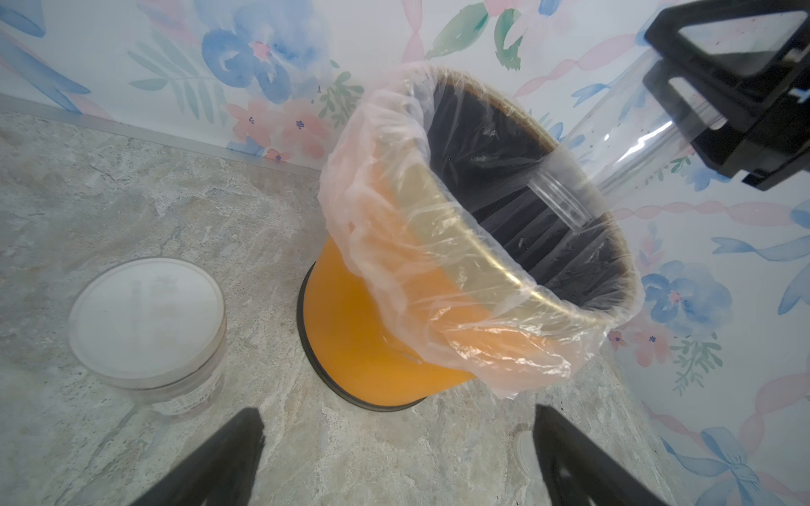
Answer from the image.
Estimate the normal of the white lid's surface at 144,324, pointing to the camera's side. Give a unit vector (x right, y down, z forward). (0.50, -0.51, -0.70)
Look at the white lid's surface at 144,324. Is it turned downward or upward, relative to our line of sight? Up.
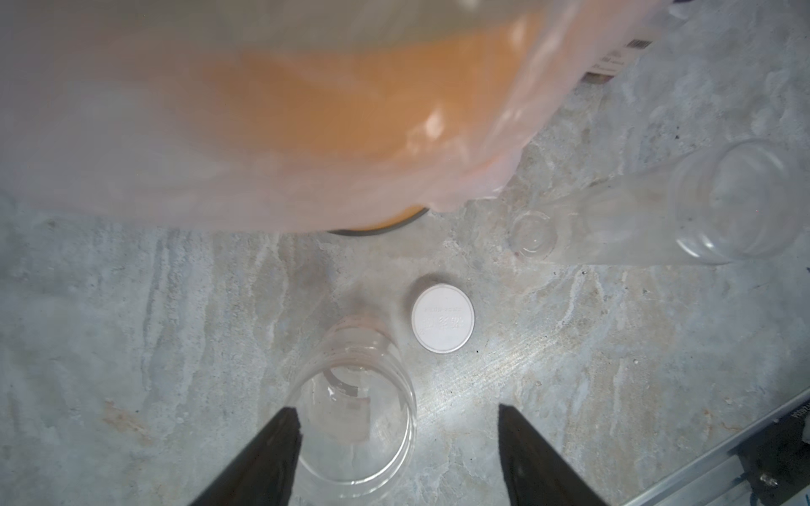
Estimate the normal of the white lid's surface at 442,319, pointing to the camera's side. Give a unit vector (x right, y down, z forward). (0.05, -0.02, -1.00)
